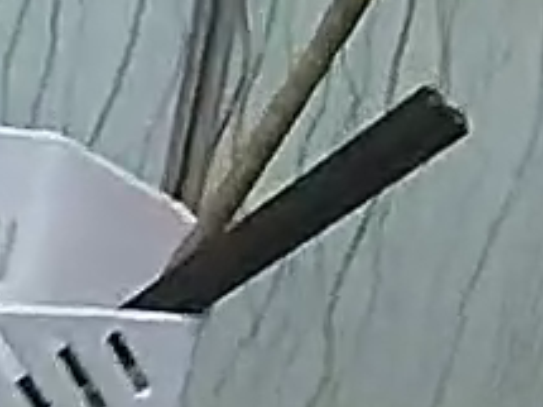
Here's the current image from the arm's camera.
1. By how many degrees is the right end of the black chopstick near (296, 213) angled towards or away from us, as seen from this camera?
13° towards us.
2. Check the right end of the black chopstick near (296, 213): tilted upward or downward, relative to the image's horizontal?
Upward.
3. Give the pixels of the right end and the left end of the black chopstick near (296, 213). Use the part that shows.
(458, 107) and (131, 320)
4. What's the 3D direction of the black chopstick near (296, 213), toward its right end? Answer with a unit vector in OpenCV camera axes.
(0.82, -0.53, -0.23)
